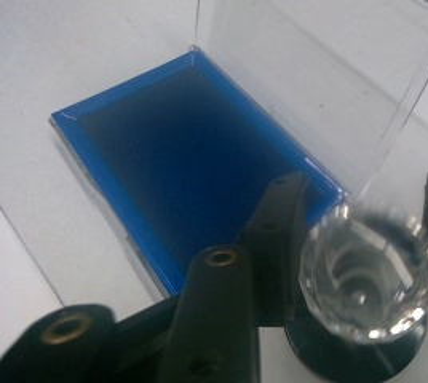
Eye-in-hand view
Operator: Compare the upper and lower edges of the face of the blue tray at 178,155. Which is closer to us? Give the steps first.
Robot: Normal (right, down, forward): (-0.24, -0.51, -0.83)
Result: Lower
